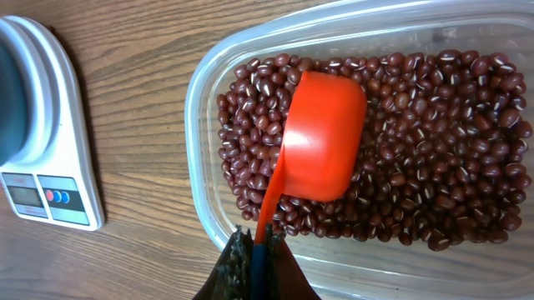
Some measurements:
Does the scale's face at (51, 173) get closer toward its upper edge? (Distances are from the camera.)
yep

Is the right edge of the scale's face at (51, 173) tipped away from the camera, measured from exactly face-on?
nope

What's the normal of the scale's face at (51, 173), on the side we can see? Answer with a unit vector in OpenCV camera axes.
x=-0.37, y=0.29, z=-0.88

